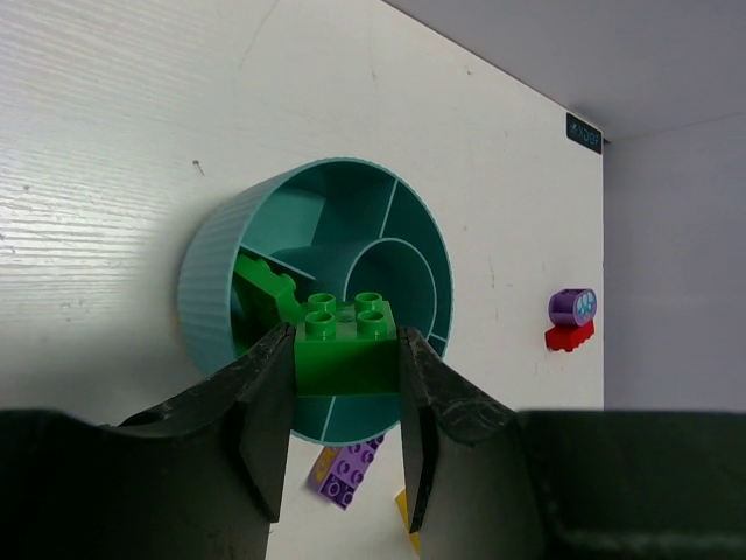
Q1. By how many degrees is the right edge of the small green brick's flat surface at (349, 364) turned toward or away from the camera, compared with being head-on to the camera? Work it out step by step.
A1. Normal (right, down, forward): x=0.11, y=0.23, z=-0.97
Result: Away by 4 degrees.

